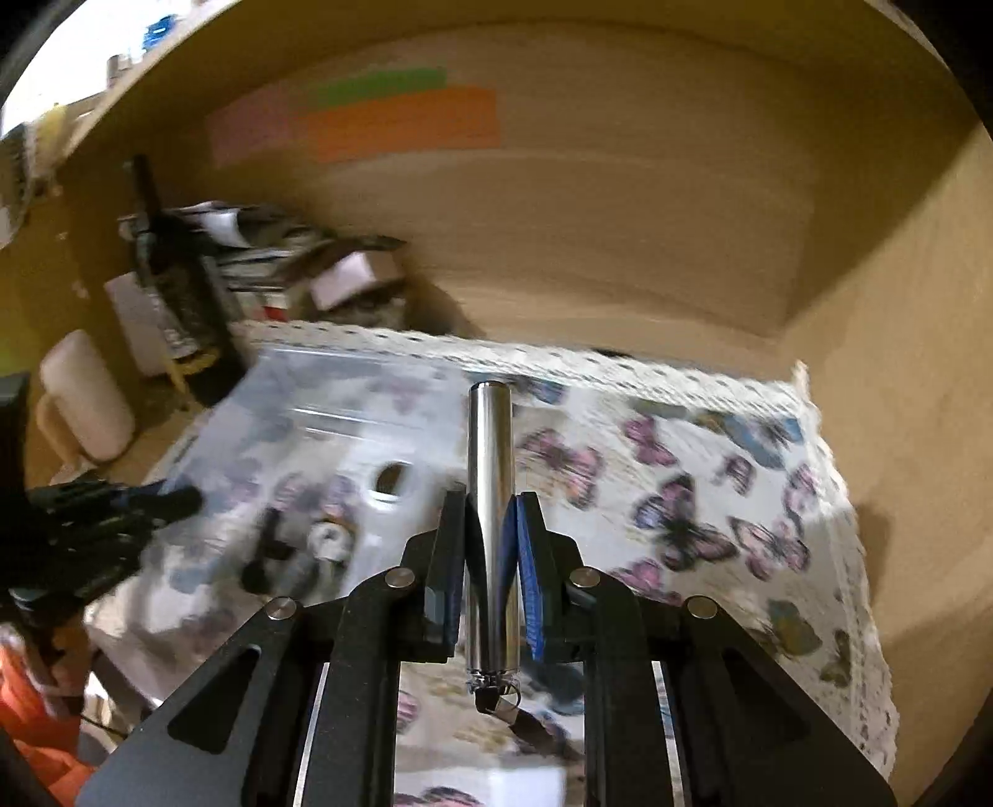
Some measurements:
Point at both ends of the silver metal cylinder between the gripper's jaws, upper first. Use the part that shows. (490, 381) and (492, 689)
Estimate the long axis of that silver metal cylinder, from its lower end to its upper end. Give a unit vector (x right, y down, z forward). [-0.02, -0.89, 0.46]
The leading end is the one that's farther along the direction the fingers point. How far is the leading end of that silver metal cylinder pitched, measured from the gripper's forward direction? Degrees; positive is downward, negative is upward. -49
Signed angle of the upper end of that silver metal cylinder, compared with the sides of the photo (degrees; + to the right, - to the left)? 0
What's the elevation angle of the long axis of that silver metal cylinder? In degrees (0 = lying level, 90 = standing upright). 20 degrees
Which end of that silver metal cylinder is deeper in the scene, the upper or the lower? Upper
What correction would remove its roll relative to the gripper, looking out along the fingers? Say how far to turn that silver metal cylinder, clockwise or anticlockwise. 0 degrees
